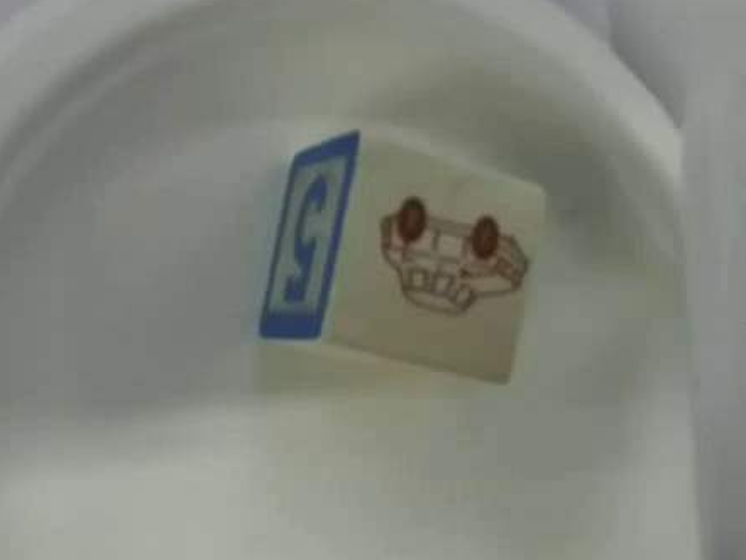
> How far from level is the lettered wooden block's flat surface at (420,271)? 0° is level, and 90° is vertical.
9°
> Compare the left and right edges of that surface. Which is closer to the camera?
the left edge
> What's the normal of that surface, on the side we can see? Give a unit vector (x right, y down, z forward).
(0.22, -0.05, -0.97)
